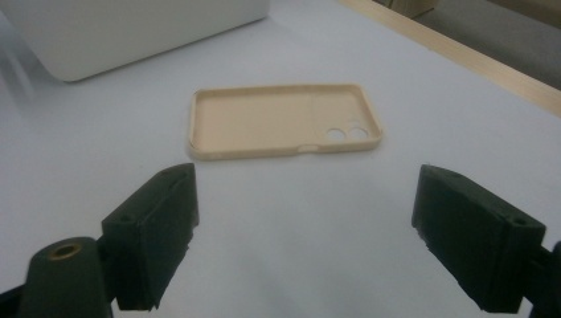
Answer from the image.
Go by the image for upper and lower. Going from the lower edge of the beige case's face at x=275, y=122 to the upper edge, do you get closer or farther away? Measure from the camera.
Farther away.
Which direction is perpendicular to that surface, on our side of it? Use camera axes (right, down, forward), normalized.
(0.05, -0.60, -0.80)
